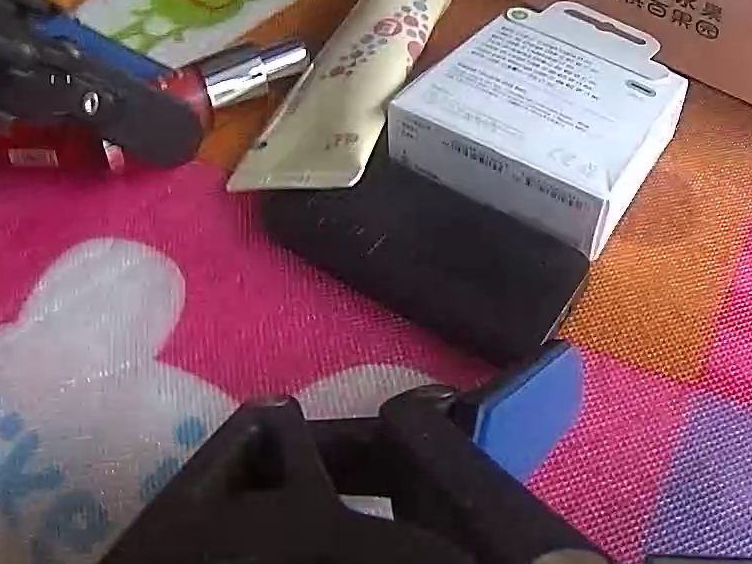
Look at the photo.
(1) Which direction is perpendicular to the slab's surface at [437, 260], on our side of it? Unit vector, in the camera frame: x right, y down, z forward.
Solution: (-0.04, -0.66, -0.75)
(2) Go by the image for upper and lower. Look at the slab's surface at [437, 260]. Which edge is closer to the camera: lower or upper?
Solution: The lower edge
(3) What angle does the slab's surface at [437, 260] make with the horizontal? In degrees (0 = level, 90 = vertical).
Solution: 2°
